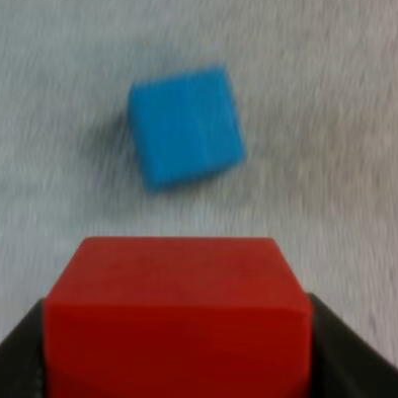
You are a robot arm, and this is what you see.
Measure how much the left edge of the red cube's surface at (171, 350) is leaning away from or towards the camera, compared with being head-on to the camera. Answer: Towards by 2°.
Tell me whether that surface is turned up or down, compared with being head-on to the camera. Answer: Down.
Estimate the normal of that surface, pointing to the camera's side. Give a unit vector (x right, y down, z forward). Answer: (0.08, 0.21, -0.97)
